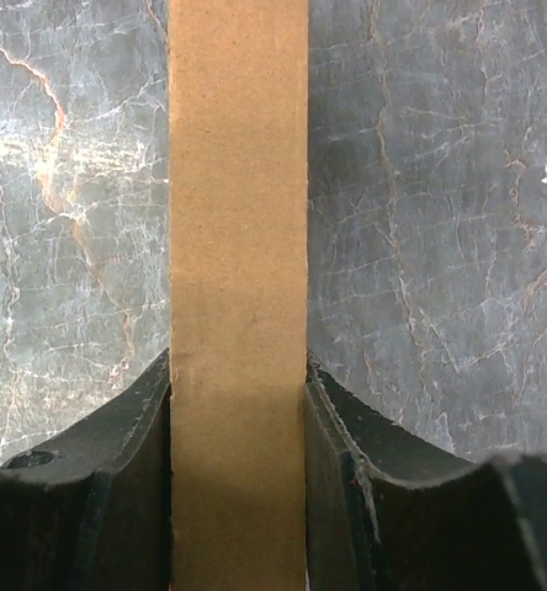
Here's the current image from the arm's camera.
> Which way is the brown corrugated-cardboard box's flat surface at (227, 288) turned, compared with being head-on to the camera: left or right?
Right.
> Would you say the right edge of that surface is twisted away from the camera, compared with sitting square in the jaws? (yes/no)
Yes.
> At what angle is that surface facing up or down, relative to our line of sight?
1° down.
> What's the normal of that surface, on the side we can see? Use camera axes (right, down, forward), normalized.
x=0.24, y=0.03, z=-0.97
